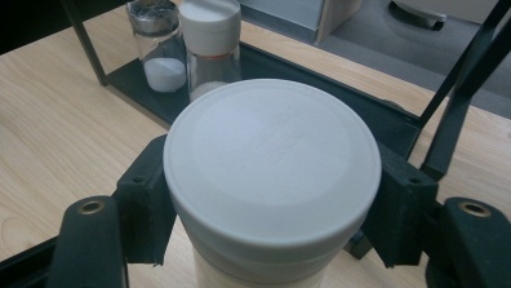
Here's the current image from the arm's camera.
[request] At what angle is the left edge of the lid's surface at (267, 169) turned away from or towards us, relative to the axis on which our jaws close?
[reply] away from us by 1 degree
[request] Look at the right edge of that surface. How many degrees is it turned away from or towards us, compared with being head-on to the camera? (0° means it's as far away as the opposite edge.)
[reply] away from us by 6 degrees
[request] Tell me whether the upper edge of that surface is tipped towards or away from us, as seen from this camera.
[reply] away from us
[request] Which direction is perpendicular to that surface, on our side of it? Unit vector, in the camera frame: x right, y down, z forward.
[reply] (0.05, -0.65, -0.76)
